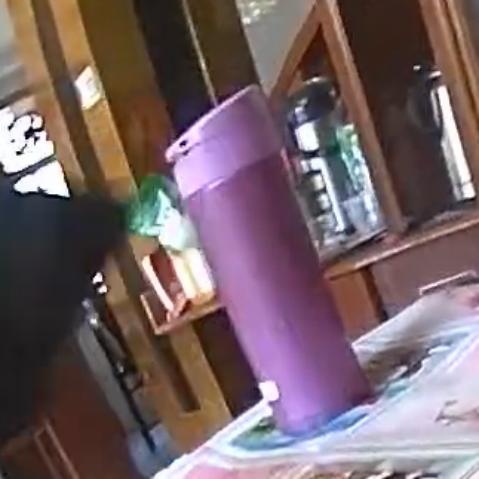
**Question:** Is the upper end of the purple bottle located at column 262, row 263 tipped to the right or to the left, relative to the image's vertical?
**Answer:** to the left

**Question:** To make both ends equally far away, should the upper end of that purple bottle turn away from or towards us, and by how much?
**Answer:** turn it away from us by 2 degrees

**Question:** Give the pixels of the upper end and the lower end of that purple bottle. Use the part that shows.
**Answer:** column 201, row 109 and column 331, row 419

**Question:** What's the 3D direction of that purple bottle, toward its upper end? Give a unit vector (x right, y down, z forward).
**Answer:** x=-0.43, y=-0.90, z=0.00

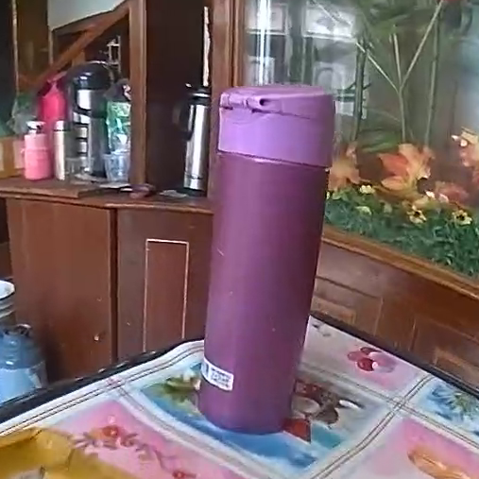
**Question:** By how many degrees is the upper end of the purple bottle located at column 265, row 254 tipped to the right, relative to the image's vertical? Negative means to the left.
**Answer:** 8

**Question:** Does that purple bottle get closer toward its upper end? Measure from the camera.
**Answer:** yep

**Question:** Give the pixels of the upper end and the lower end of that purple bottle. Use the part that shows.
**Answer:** column 283, row 81 and column 236, row 431

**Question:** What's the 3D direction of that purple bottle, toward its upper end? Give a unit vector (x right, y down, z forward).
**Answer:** x=0.13, y=-0.97, z=-0.18

